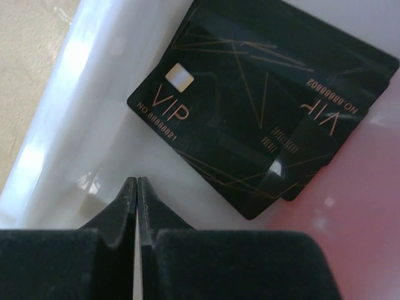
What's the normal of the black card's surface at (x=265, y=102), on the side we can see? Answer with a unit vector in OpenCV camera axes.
(0.02, 0.14, -0.99)

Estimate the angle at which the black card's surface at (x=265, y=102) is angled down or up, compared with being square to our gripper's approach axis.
42 deg up

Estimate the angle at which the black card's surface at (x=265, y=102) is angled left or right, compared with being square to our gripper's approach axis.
15 deg left

